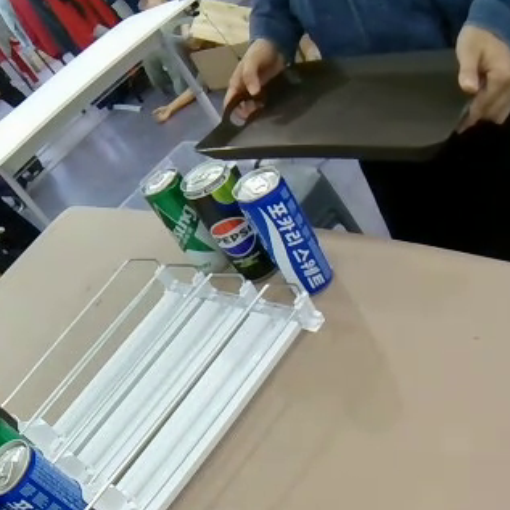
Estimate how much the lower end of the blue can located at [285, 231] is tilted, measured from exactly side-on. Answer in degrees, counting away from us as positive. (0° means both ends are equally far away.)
27
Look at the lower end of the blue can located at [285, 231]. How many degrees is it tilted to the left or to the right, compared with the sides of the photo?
29 deg right
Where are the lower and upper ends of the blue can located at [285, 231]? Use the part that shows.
[318, 292] and [251, 171]
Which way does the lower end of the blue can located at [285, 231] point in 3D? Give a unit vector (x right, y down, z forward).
(0.45, 0.77, 0.45)
